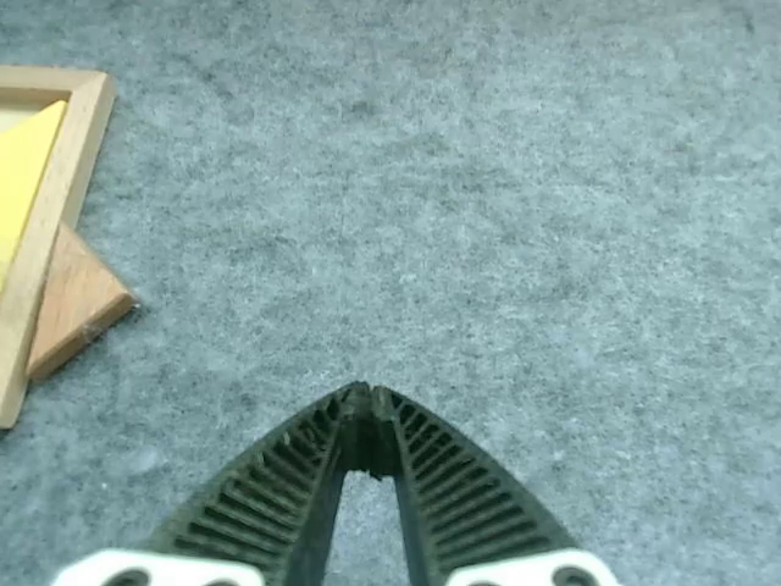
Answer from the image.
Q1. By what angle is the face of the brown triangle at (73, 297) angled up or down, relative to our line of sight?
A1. up by 24°

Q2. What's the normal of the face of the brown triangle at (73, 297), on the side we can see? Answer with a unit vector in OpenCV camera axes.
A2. [-0.02, -0.36, -0.93]

